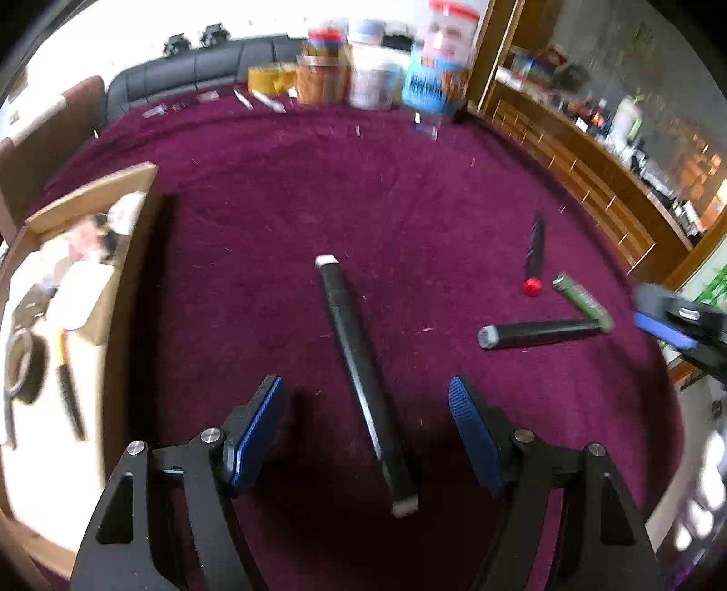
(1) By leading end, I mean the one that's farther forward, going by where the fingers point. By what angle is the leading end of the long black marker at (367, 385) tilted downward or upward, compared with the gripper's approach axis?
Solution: 47 deg up.
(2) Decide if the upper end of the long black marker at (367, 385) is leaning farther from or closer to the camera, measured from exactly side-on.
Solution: Farther.
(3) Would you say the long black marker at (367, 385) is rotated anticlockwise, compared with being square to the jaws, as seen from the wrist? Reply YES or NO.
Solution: YES
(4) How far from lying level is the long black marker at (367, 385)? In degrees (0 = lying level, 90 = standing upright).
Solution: 2 deg.
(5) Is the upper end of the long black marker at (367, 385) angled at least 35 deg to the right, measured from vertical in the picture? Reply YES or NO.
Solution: NO
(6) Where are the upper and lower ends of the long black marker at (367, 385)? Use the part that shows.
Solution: (325, 253) and (412, 514)
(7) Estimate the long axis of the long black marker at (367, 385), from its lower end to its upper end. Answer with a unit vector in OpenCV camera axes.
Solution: [-0.30, -0.83, 0.48]
